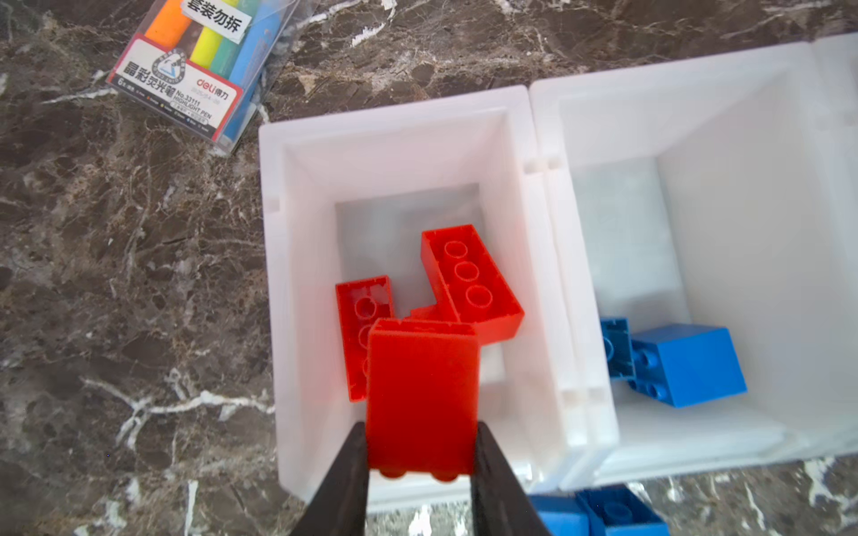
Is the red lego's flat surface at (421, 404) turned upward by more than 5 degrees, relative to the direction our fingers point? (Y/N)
Y
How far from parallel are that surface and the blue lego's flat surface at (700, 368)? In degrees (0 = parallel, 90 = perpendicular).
9 degrees
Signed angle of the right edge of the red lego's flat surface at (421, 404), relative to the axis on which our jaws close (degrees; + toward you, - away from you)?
5
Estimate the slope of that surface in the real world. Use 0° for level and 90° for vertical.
10 degrees
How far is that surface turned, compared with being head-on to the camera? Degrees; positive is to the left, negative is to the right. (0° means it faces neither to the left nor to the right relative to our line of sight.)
4
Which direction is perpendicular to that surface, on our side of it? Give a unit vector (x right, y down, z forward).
x=-0.03, y=0.05, z=-1.00
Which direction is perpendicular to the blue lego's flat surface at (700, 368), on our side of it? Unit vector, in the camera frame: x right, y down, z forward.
x=-0.02, y=-0.11, z=-0.99
